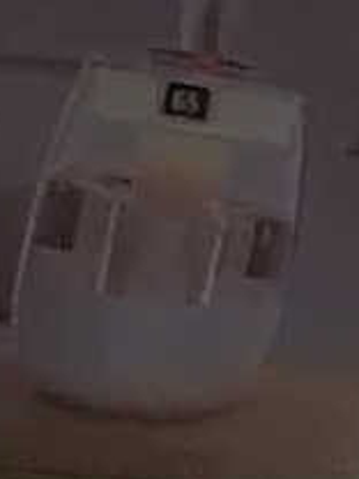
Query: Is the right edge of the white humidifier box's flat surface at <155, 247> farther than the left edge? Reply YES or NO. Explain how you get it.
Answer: Normal (right, down, forward): (0.28, 0.37, -0.89)
Result: YES
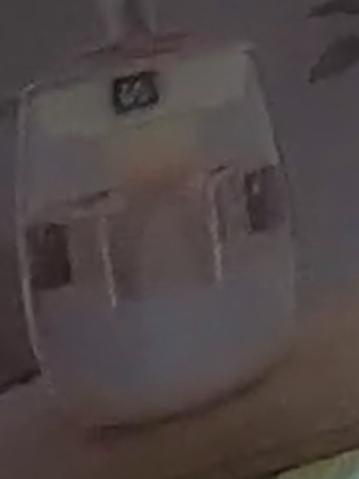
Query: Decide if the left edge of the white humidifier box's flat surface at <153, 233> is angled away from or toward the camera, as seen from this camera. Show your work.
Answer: Normal (right, down, forward): (0.46, 0.27, -0.85)
Result: toward the camera
